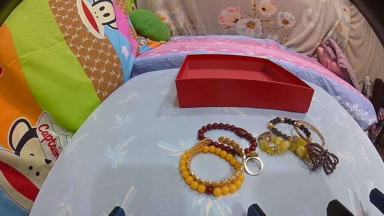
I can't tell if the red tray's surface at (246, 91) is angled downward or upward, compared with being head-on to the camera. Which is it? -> Down
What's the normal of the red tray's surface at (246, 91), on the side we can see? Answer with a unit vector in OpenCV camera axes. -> (-0.05, 0.52, -0.85)
